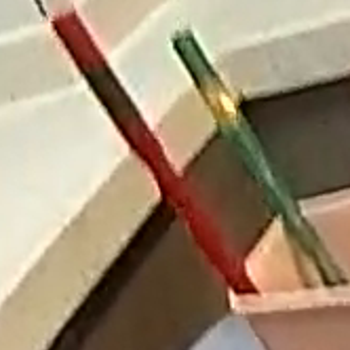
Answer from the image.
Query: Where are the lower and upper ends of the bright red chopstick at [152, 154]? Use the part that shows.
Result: [250, 295] and [58, 11]
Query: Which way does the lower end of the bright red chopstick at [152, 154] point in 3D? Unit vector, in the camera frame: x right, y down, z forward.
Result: x=0.54, y=0.77, z=0.33
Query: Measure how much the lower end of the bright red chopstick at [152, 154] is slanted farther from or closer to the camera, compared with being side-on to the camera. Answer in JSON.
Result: {"direction": "farther", "degrees": 18}
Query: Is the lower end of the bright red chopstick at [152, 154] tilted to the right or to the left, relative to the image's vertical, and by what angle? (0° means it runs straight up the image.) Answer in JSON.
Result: {"direction": "right", "degrees": 34}
